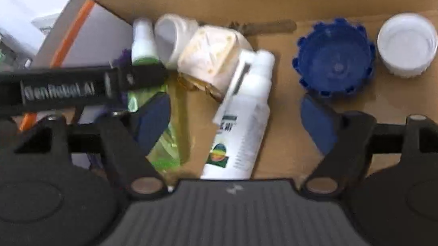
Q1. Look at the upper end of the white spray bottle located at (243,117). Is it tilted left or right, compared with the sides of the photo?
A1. Right.

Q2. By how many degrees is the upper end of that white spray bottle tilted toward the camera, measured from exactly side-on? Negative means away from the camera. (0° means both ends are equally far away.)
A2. -21

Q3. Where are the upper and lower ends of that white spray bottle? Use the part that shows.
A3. (258,48) and (227,185)

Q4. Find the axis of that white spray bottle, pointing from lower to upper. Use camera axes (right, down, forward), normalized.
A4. x=0.24, y=-0.92, z=0.30

